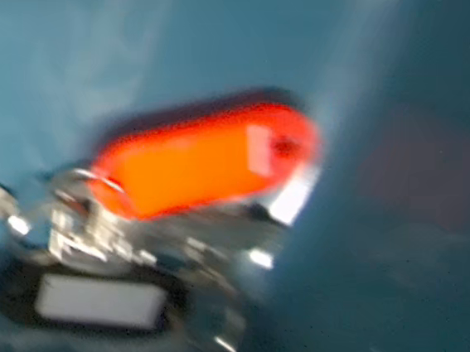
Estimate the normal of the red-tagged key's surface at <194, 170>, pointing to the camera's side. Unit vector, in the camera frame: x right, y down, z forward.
x=0.48, y=0.53, z=-0.70

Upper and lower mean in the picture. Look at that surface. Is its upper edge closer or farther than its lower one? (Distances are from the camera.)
closer

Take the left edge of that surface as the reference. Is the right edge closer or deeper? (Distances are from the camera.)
deeper

